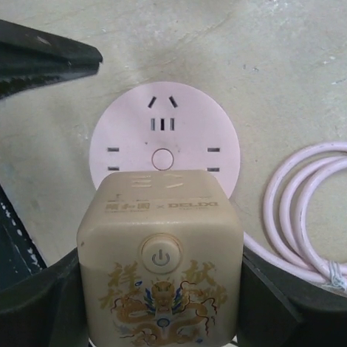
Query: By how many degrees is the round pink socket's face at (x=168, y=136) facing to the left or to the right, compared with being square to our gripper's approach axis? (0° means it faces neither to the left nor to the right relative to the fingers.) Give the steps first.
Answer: Normal (right, down, forward): x=-0.11, y=0.09, z=-0.99
Fingers: x=-0.02, y=-0.71, z=0.71
Result: 10 degrees left
